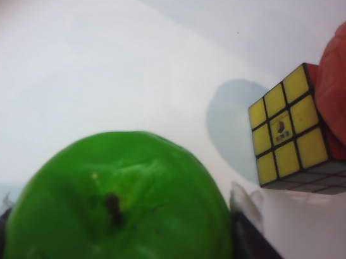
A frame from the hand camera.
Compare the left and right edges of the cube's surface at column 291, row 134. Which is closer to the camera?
The right edge

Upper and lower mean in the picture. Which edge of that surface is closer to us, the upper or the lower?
The lower edge

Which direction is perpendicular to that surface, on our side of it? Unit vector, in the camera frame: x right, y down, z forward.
(-0.94, -0.12, -0.32)

